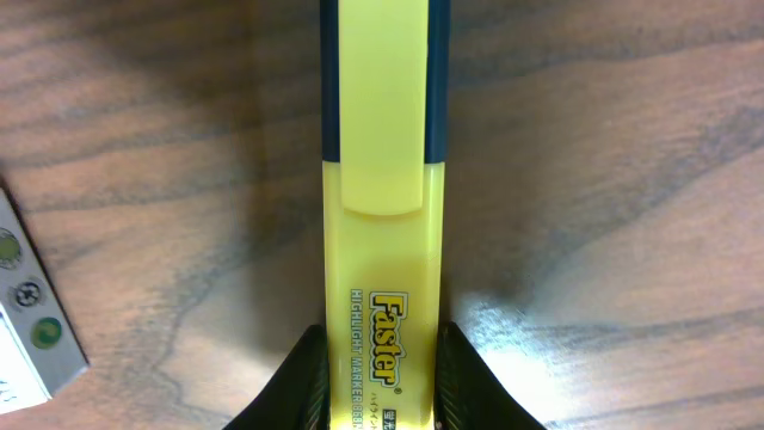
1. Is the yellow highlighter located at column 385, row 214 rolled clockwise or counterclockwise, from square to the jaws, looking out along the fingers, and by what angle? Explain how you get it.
Ends: upper column 381, row 0; lower column 388, row 429
Axis, lower to upper (right, down, forward): [-0.02, -0.96, -0.27]
Fingers: [0.00, -0.42, 0.91]
Result: Counterclockwise by 1 deg
